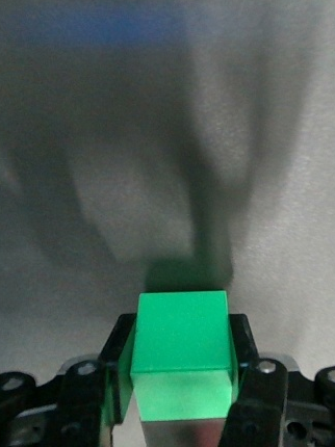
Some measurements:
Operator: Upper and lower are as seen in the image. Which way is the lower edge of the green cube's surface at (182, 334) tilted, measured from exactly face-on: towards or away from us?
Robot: towards us
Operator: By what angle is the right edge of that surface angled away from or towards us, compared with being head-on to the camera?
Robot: 2 degrees towards us
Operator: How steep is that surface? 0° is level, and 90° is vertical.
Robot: 88 degrees
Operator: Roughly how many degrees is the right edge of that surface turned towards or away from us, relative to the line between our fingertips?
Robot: 2 degrees away from us
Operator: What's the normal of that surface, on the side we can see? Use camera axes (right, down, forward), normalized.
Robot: [-0.05, -0.80, -0.60]
